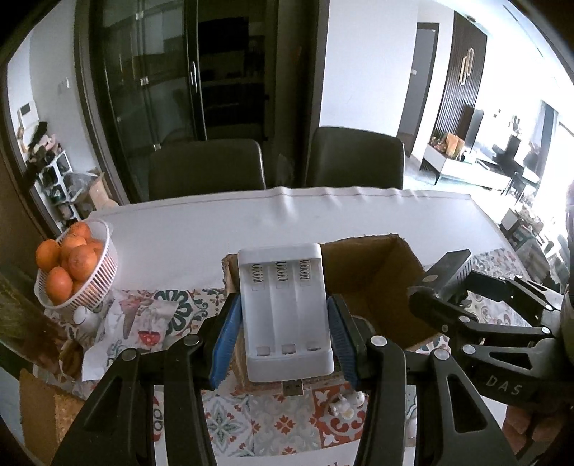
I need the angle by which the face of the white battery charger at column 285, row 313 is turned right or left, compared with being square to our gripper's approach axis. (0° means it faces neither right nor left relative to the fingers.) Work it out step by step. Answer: Normal (right, down, forward): [0.07, -0.37, -0.93]
Fingers: [-0.02, -0.22, 0.98]
Result: 3 degrees right.
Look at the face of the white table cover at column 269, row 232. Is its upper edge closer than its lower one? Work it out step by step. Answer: Normal (right, down, forward): [0.04, -0.70, -0.71]
Result: No.
